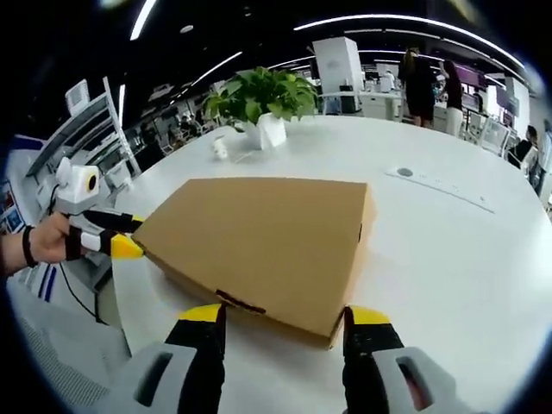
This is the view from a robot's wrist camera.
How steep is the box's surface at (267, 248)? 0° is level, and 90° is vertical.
0°

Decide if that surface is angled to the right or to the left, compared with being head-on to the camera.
left

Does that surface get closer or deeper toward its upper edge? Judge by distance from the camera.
deeper

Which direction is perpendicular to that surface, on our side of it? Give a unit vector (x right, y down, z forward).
x=-0.23, y=-0.78, z=-0.58

